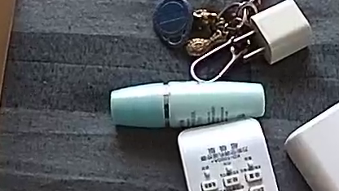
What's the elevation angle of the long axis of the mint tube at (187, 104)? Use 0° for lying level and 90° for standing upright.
1 degree
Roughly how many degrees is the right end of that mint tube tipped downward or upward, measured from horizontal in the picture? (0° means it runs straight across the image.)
upward by 3 degrees
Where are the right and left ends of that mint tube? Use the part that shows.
(266, 100) and (109, 107)
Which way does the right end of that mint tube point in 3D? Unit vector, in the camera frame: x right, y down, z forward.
(1.00, -0.04, -0.01)
